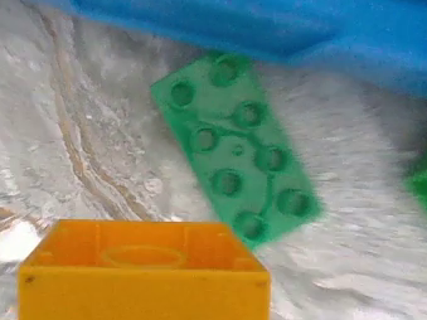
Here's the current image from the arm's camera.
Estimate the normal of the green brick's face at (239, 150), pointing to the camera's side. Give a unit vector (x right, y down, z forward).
x=0.10, y=0.03, z=-0.99
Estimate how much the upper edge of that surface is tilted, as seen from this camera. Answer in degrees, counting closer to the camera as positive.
1
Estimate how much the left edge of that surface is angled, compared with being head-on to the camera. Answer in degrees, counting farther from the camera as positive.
-9
